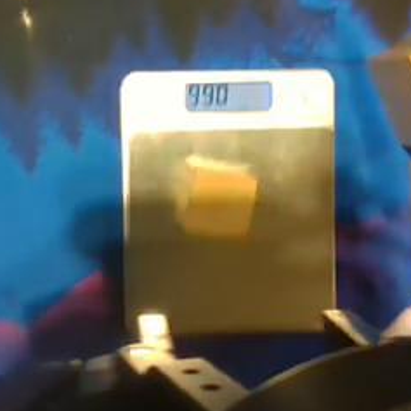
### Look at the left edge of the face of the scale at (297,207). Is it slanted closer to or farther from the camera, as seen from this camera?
Closer.

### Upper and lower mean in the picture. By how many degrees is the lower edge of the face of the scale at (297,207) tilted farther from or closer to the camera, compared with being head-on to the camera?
8° farther.

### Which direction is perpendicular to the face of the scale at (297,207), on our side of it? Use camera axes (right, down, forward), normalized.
(0.20, 0.13, -0.97)

